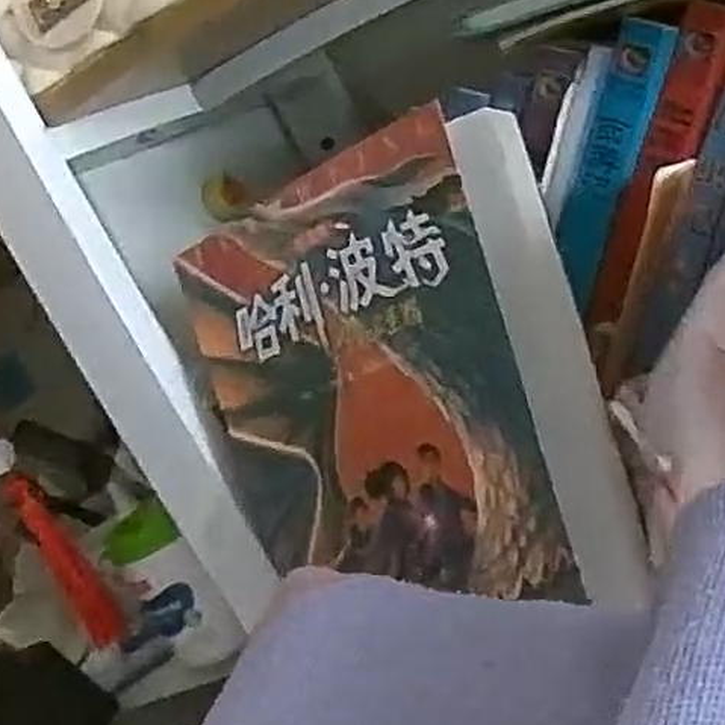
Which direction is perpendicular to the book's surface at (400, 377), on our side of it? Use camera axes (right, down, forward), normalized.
[-0.68, 0.18, -0.71]
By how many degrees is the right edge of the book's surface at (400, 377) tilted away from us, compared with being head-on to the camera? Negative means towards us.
-42
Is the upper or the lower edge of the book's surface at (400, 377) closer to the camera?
upper
